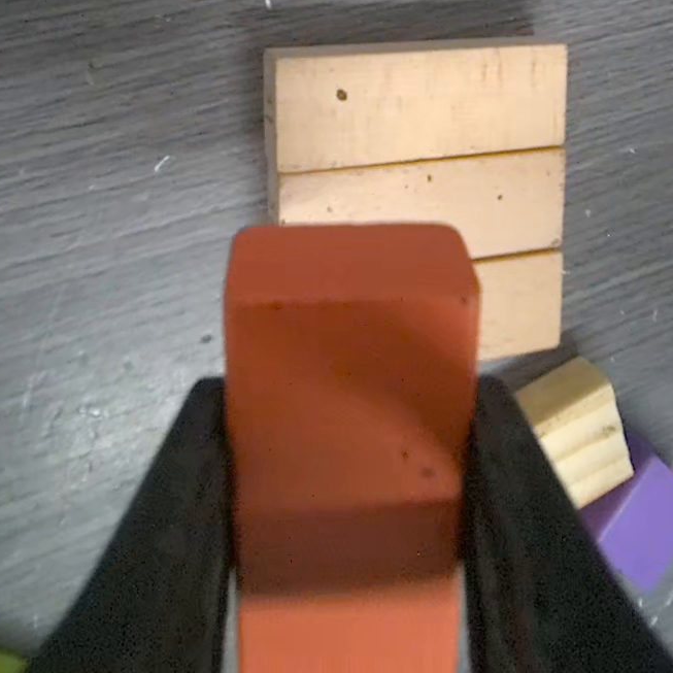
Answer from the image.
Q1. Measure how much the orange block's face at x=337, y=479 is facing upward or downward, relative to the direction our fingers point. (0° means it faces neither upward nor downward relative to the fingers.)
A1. 15 degrees upward

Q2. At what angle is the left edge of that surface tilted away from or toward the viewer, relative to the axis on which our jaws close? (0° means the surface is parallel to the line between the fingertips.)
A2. 1 degree away from the viewer

